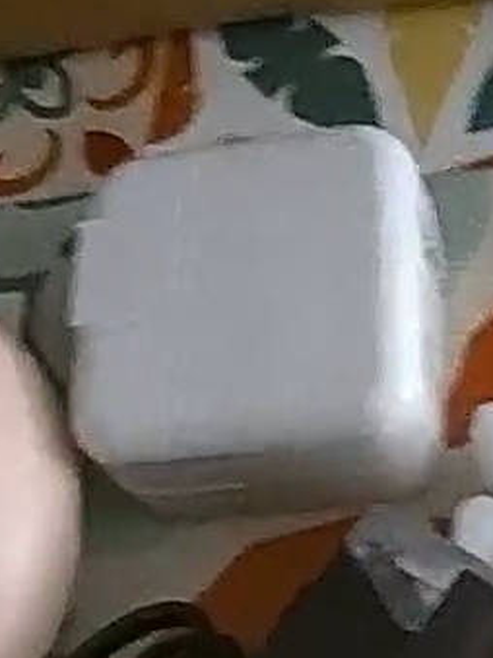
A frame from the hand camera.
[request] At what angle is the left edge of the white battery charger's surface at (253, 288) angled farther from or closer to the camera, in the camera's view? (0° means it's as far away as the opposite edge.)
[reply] farther by 17°
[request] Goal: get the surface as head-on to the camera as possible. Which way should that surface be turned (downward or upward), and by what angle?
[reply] turn it down by 26°
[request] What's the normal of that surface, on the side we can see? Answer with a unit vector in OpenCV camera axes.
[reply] (-0.27, -0.40, -0.88)
